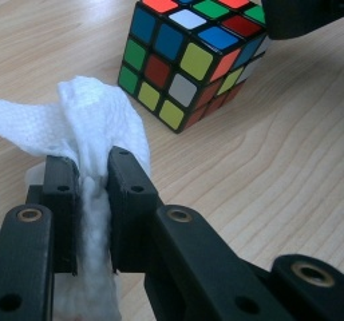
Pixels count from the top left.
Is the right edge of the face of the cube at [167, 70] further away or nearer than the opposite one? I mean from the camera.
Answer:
Nearer
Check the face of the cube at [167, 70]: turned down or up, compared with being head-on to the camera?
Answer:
Down
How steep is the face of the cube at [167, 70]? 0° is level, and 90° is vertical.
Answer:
89°
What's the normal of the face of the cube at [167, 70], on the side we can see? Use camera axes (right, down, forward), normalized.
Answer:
x=-0.60, y=0.48, z=-0.64
